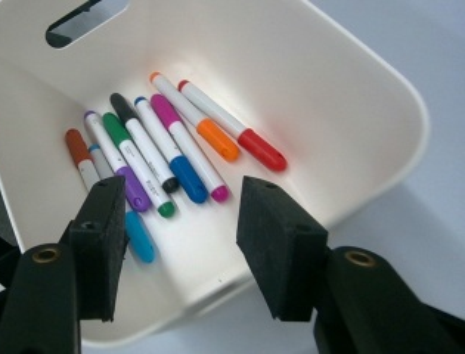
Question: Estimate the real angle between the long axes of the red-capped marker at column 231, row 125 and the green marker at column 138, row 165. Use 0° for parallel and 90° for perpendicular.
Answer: 8°

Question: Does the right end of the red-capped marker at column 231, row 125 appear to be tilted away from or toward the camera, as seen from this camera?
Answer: toward

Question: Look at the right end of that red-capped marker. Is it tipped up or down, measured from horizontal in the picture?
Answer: down

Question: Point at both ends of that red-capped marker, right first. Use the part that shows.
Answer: column 284, row 168 and column 180, row 82

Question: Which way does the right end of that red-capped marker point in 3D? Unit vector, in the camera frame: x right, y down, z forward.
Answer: x=0.68, y=0.66, z=-0.32

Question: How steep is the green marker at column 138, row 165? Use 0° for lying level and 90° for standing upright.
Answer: 3°

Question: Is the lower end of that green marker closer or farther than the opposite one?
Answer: closer

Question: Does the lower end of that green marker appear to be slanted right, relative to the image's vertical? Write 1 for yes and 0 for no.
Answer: 1

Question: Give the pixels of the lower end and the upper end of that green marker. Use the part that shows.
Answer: column 170, row 216 and column 106, row 114

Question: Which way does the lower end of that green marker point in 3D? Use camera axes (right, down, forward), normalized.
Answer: x=0.58, y=0.74, z=-0.34

